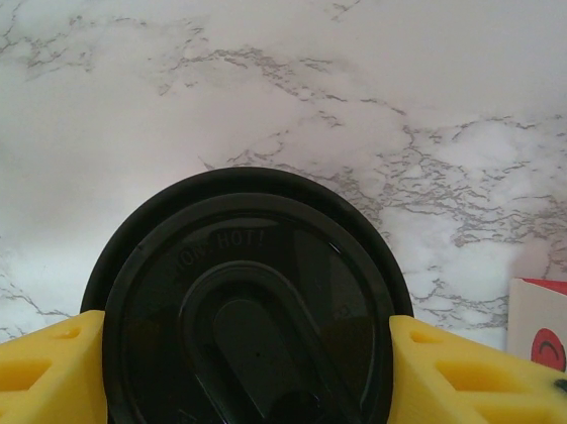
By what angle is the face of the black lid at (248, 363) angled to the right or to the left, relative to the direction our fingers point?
left by 2°
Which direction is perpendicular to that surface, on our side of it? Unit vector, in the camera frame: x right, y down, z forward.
x=0.07, y=-0.11, z=-0.99
